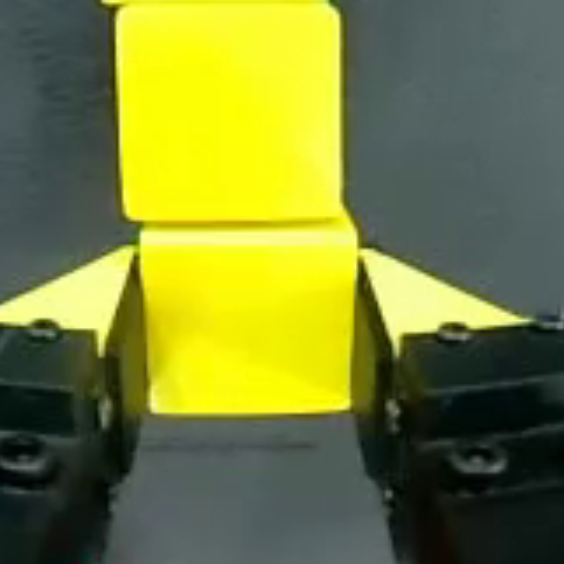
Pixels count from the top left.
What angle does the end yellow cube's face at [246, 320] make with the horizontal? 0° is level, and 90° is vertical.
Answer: 2°.
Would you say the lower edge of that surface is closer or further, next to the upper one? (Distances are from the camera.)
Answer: Further.
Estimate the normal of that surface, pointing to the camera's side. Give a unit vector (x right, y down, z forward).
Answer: x=0.04, y=0.39, z=-0.92
